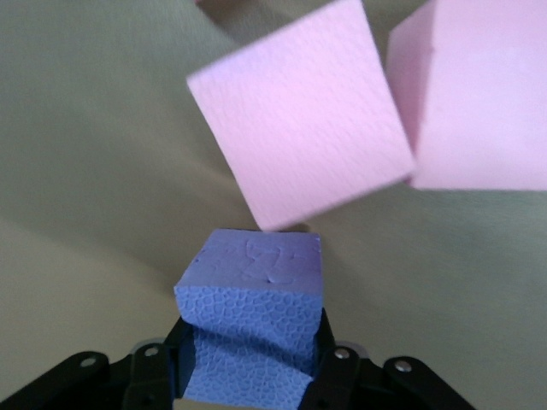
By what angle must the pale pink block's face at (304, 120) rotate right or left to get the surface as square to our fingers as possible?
Turn it 4 degrees right
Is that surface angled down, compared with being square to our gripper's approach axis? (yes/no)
Yes
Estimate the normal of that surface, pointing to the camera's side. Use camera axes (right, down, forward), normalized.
(-0.08, 0.28, -0.96)
